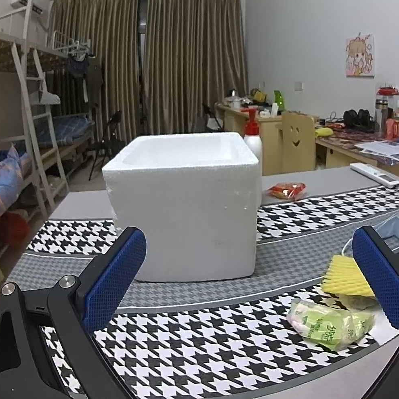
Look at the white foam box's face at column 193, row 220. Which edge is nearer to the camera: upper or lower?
the upper edge
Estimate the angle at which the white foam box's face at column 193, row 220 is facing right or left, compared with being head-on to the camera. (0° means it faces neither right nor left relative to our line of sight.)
left by 2°
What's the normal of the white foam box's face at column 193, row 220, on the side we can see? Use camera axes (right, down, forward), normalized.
(-0.01, 0.43, -0.90)
